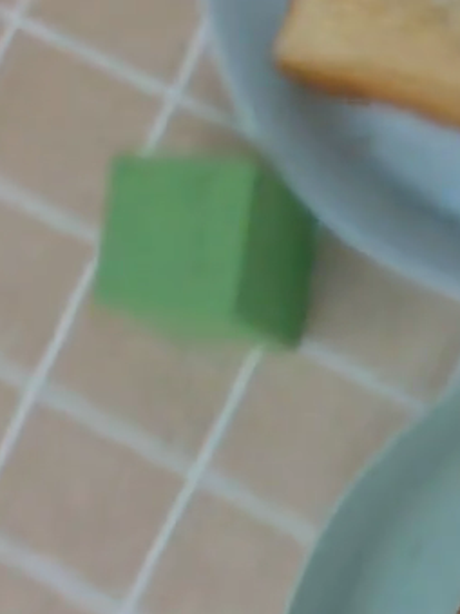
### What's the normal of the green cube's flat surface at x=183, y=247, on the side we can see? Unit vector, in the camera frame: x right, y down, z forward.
(-0.43, -0.22, -0.88)

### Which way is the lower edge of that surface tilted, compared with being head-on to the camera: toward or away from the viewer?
toward the viewer

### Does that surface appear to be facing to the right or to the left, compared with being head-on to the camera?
to the left

